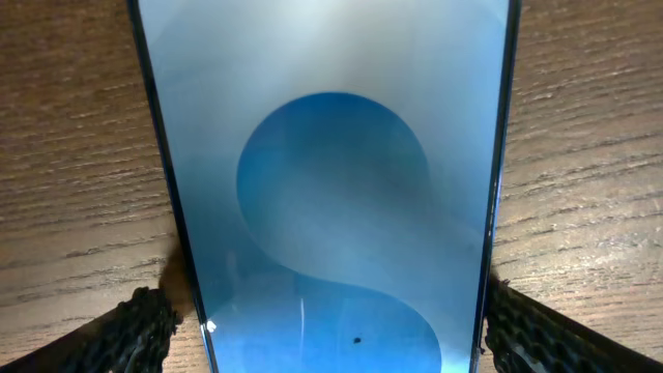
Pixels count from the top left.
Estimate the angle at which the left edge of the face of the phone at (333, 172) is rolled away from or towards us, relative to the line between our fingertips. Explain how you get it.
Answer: Normal (right, down, forward): (0.01, 0.28, -0.96)
Line between the fingertips: (1.00, 0.01, 0.00)
Result: 1° towards
